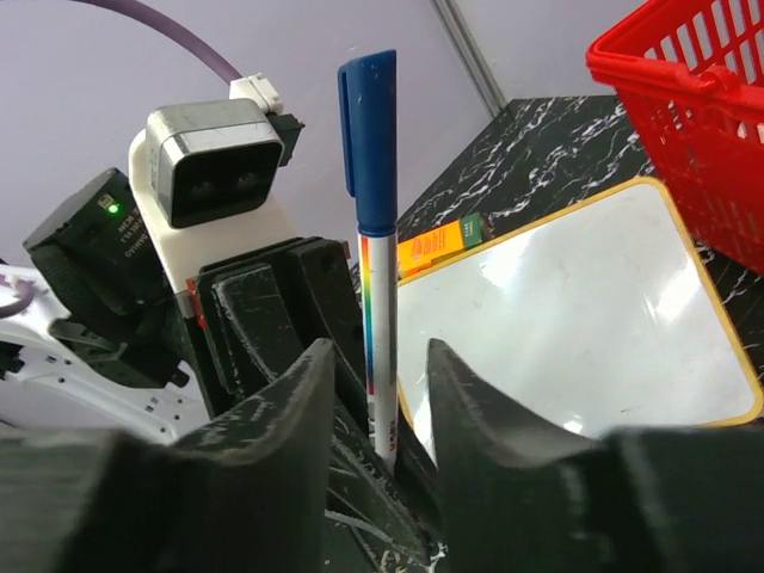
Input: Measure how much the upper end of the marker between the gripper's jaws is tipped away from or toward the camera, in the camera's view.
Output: toward the camera by 35°
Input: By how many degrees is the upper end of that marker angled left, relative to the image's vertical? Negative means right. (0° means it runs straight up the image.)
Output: 3
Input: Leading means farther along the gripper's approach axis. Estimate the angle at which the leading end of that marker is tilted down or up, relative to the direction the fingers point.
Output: up by 72°
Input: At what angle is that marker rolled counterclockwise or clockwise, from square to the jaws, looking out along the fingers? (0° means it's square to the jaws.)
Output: counterclockwise by 1°
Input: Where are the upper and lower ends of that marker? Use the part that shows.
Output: (368, 51) and (387, 471)
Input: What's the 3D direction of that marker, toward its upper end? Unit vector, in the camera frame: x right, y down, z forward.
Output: (-0.04, -0.86, -0.52)
